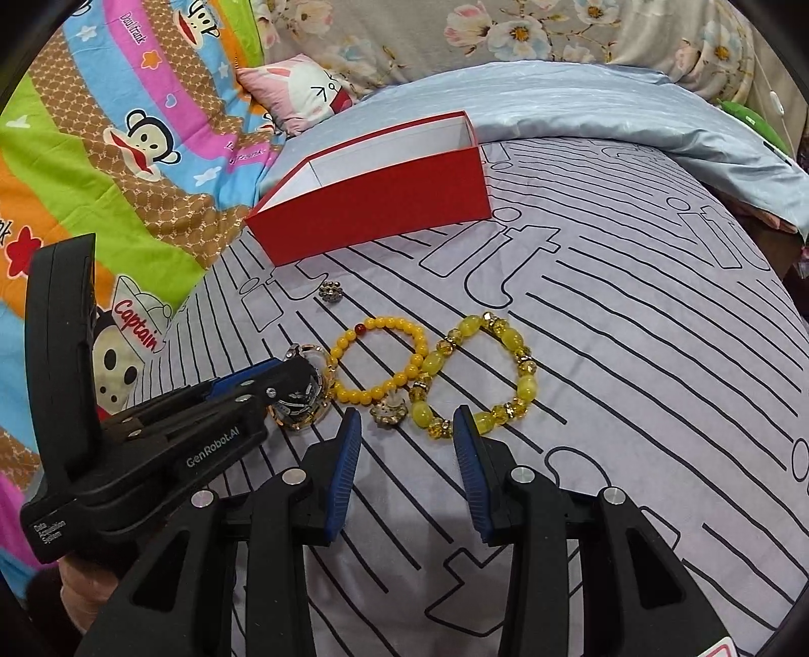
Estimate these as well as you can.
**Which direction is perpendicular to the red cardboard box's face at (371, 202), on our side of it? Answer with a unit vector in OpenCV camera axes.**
(-0.09, 0.78, -0.61)

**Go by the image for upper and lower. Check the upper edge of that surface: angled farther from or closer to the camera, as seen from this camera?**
Closer to the camera.

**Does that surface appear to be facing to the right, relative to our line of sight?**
No.

